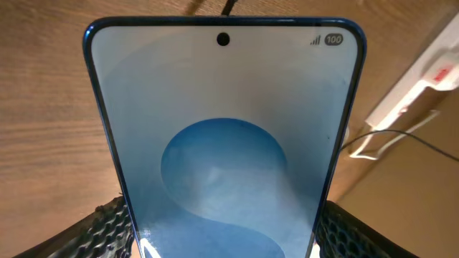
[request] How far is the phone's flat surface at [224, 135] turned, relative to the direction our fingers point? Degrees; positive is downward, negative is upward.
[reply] 1
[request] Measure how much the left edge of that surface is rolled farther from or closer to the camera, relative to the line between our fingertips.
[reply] farther from the camera by 1 deg
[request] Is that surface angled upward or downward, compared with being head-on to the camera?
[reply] downward
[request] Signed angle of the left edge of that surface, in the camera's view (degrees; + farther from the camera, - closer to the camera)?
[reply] 2
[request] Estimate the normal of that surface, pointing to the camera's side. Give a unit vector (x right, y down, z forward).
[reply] (-0.01, 0.46, -0.89)
